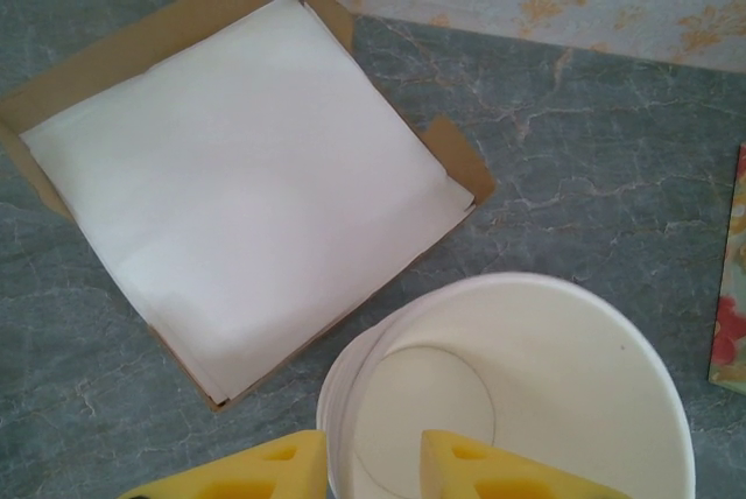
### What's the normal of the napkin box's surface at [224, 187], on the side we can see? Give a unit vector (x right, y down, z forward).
[0.18, -0.31, -0.93]

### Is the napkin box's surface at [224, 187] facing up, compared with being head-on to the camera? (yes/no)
Yes.

